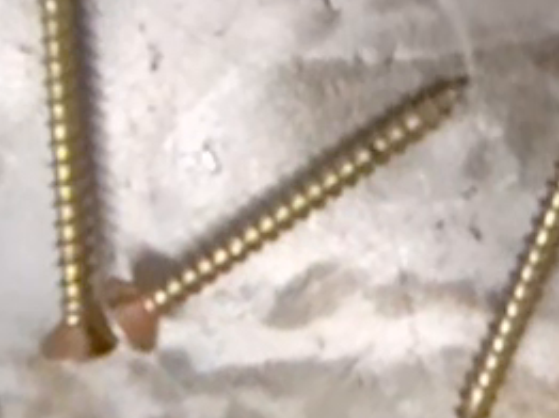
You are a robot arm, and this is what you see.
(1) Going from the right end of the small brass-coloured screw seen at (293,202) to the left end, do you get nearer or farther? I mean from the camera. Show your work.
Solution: Ends: left (115,329); right (463,81)
Axis, right to left (right, down, forward): (-0.77, 0.52, 0.37)
Result: farther
